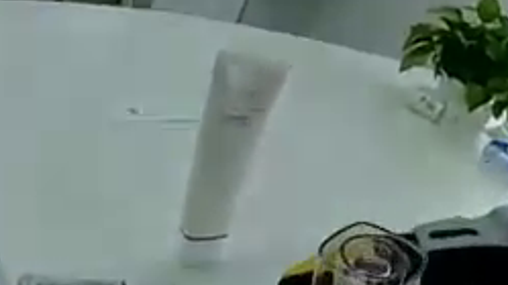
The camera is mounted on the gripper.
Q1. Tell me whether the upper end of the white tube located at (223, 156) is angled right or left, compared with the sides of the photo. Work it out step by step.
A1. Ends: upper (256, 54); lower (197, 260)
Result: right

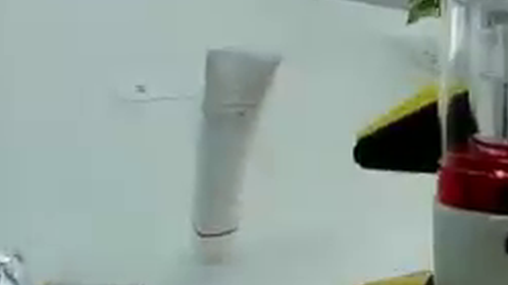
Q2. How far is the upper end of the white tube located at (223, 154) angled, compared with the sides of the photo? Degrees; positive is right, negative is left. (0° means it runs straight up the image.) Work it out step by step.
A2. Ends: upper (242, 46); lower (215, 262)
Result: 7

